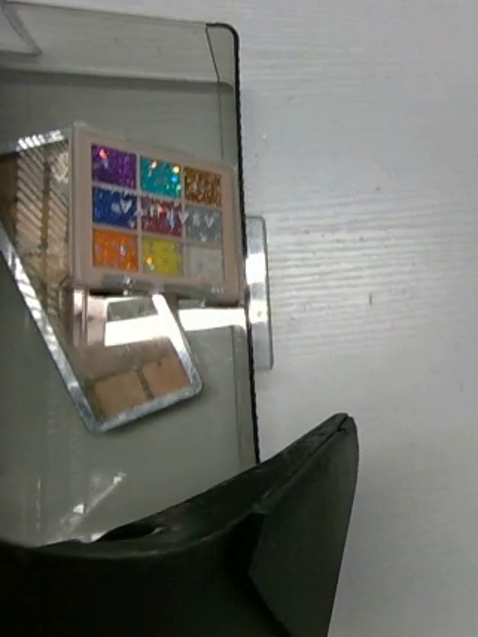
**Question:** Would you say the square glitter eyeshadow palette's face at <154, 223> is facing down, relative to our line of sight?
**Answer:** No.

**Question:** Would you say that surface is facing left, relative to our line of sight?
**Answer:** No.

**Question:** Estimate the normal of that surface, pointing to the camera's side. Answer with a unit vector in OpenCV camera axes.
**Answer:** [0.39, -0.20, -0.90]

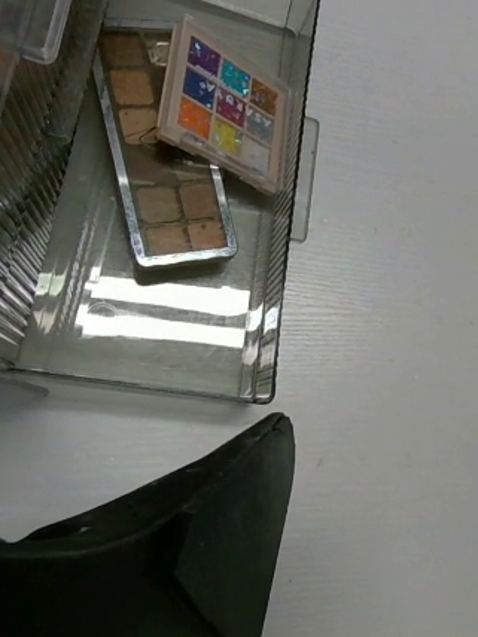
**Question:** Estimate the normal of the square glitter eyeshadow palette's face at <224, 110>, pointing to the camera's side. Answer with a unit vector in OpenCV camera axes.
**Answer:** [0.56, -0.21, -0.80]

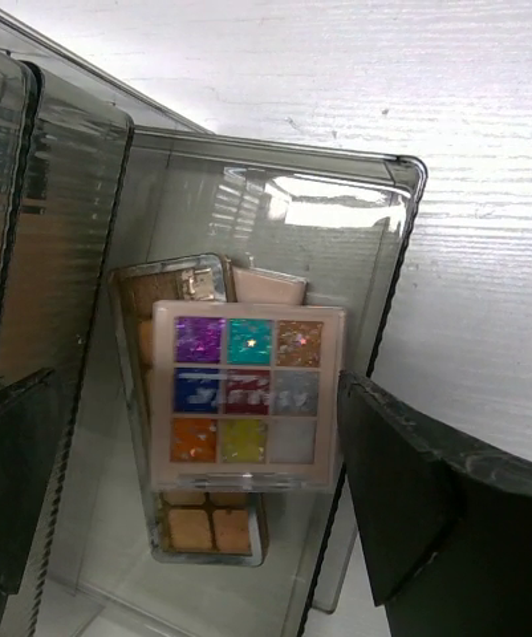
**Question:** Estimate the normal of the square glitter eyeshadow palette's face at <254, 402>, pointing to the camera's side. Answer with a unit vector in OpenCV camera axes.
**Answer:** [0.18, 0.09, -0.98]

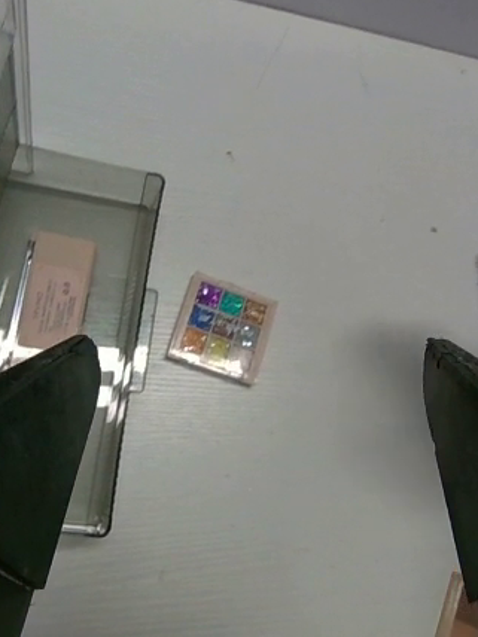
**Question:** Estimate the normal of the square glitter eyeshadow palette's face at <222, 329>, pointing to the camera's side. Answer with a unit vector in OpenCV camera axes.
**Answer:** [0.29, -0.24, -0.93]

